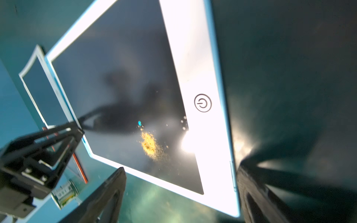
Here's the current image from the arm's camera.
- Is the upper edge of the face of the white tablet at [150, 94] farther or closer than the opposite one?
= closer
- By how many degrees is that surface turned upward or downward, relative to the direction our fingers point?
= up by 3 degrees
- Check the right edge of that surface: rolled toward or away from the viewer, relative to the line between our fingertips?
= toward
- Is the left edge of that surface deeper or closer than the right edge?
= deeper
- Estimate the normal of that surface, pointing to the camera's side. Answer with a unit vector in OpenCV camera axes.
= [-0.51, 0.38, -0.78]
